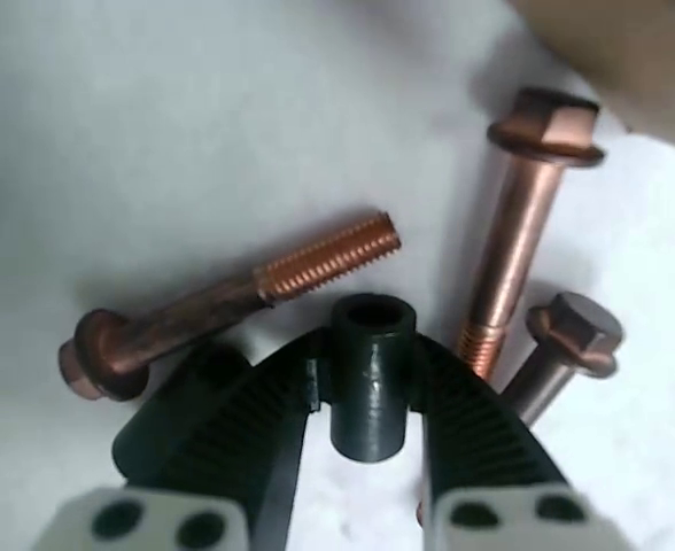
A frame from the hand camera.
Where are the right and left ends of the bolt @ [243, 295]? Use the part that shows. [393, 225] and [64, 379]
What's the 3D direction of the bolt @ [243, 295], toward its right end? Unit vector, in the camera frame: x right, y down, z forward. x=0.90, y=-0.41, z=-0.16
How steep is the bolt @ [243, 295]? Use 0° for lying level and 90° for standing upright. 6 deg
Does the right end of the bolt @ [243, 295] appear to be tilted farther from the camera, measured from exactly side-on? no
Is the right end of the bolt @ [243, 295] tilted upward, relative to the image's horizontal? yes
